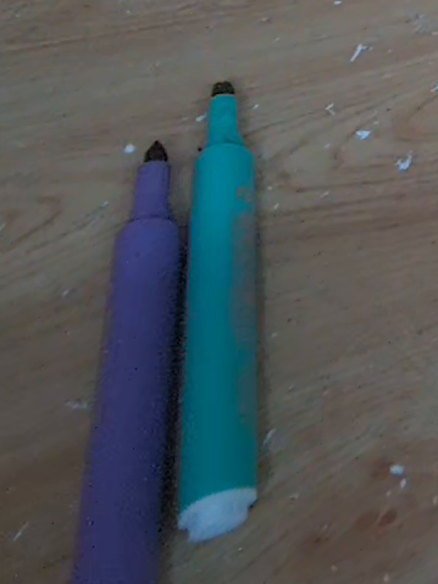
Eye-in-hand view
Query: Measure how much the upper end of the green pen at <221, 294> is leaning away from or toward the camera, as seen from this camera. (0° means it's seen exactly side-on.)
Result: away by 27°
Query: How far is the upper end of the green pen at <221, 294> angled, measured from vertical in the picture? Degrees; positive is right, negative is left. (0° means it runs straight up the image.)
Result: 1
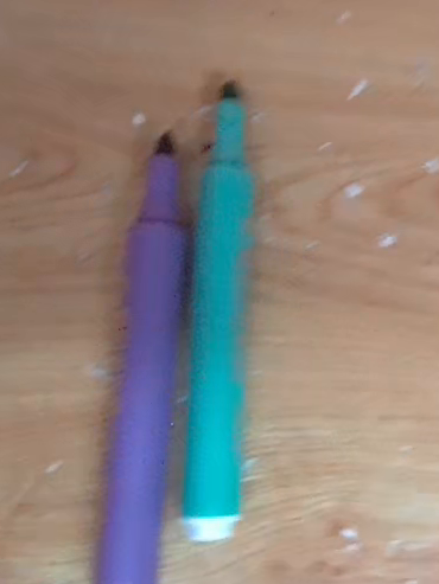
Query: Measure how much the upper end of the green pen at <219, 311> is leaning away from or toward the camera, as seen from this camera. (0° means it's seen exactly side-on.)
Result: away by 11°
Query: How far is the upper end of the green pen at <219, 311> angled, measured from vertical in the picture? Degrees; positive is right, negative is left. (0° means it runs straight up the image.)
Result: 3
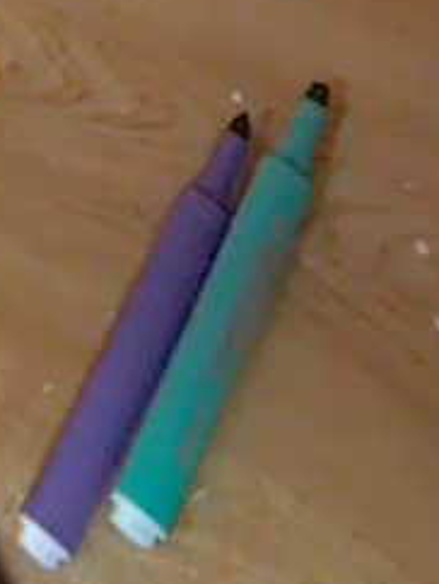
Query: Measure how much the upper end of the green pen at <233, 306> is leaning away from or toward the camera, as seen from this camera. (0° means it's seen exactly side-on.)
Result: away by 13°
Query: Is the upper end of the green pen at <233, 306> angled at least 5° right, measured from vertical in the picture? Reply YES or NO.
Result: YES
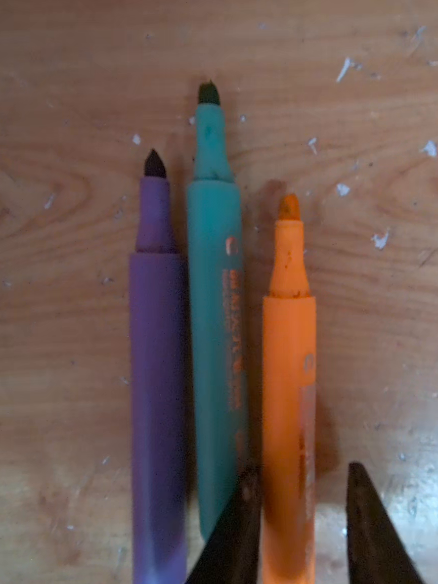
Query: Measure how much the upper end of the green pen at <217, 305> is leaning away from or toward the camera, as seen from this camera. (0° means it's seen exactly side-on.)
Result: toward by 6°
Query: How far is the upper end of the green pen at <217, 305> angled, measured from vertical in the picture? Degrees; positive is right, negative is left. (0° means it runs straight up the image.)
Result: -2
